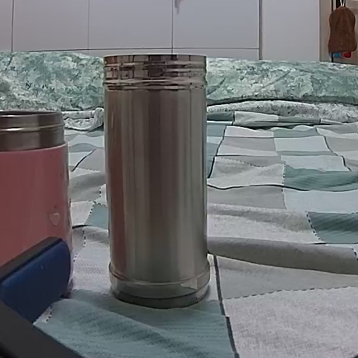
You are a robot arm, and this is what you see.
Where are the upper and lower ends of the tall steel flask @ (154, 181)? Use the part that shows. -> (149, 53) and (162, 308)
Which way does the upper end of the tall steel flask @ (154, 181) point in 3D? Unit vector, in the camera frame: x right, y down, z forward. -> x=-0.04, y=-0.99, z=-0.12
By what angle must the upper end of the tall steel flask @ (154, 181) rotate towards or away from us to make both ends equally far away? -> Turn it away from us by 8 degrees.
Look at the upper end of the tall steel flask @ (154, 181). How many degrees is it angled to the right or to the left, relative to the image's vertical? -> To the left by 3 degrees.
